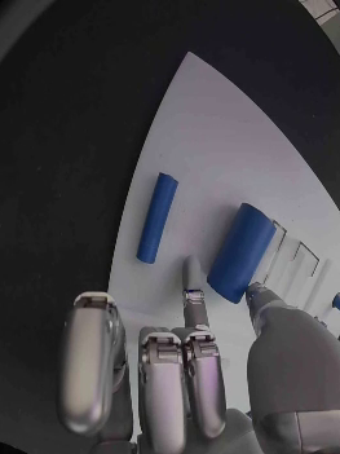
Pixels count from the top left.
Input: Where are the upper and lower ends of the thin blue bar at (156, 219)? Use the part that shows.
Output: (170, 176) and (144, 263)
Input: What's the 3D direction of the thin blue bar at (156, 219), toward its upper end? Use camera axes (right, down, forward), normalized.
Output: (0.35, -0.93, -0.11)
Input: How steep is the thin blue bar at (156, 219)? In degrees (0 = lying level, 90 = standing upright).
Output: 2°
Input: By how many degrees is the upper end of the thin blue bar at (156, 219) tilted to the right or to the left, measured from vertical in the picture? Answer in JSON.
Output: {"direction": "right", "degrees": 17}
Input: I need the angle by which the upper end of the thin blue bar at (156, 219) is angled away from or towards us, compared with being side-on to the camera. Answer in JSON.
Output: {"direction": "towards", "degrees": 6}
